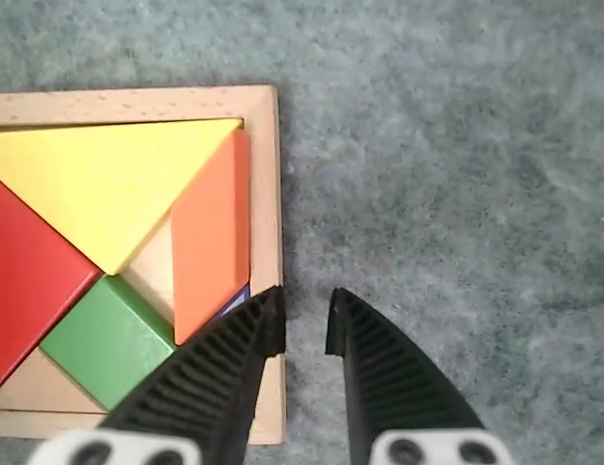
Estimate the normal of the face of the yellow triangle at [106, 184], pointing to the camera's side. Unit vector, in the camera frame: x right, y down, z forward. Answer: x=-0.06, y=0.16, z=-0.98
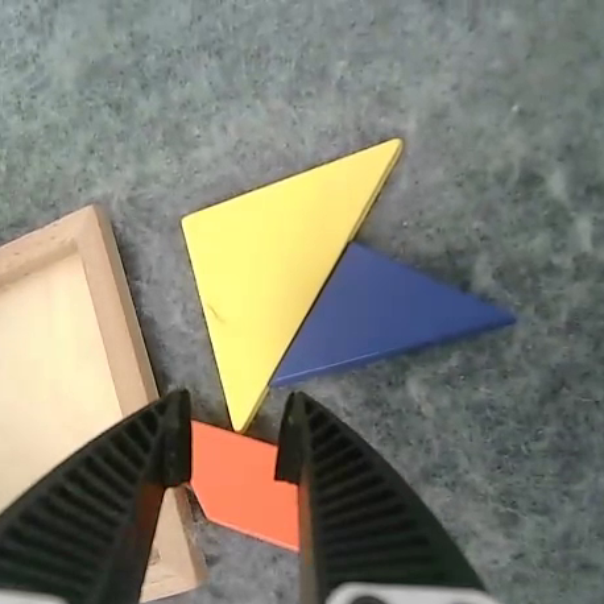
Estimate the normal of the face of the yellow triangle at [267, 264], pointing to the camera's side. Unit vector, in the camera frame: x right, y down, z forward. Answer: x=-0.18, y=-0.13, z=-0.98
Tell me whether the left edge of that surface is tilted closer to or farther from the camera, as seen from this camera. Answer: farther
